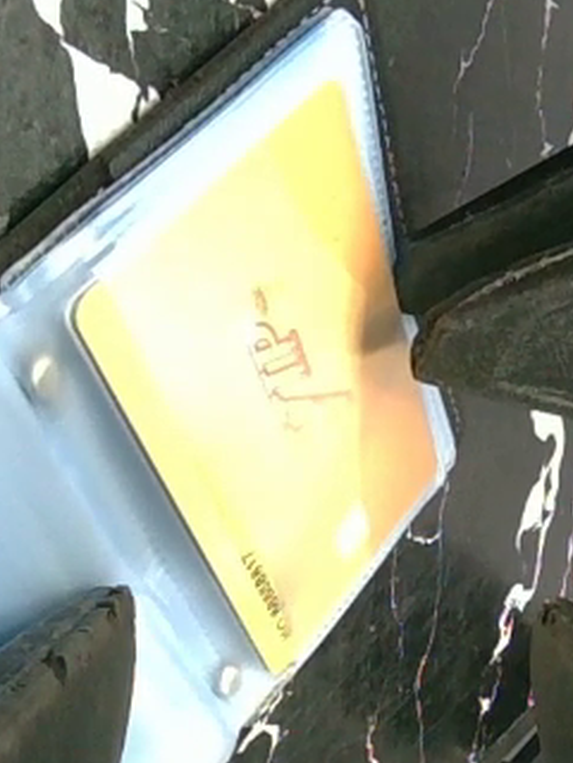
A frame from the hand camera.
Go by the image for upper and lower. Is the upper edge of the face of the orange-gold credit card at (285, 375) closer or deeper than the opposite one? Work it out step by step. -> Normal (right, down, forward): (0.76, 0.22, -0.61)
Result: Closer.
